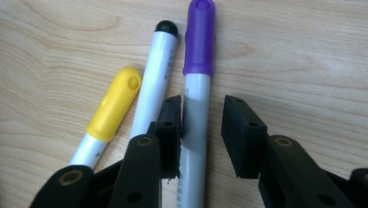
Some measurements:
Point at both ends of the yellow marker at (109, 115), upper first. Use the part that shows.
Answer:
(135, 69) and (79, 167)
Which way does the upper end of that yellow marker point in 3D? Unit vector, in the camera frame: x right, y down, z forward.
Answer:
[0.50, -0.86, -0.03]
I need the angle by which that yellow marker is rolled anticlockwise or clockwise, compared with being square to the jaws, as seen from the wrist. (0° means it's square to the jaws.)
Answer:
31 deg clockwise
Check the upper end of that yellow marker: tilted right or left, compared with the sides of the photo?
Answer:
right
